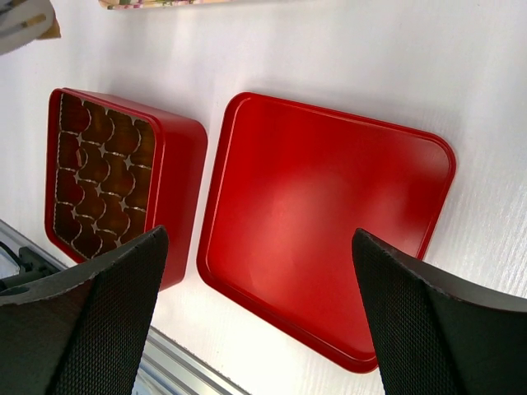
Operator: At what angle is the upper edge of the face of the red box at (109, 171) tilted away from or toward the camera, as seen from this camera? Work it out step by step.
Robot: Normal (right, down, forward): [-0.52, 0.09, -0.85]
Result: Toward the camera by 4°
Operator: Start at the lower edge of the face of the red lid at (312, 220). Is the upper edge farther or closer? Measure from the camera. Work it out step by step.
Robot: Normal (right, down, forward): [-0.54, 0.12, -0.83]
Result: Closer
